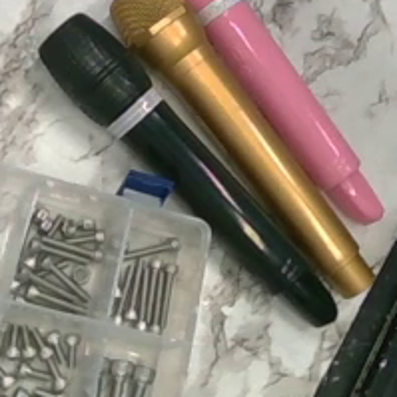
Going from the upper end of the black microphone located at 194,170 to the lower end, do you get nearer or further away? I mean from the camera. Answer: Further away.
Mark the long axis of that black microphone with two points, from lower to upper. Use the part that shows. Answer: 333,320 and 60,25
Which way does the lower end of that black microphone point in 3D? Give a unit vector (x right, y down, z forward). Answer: x=0.67, y=0.71, z=0.21
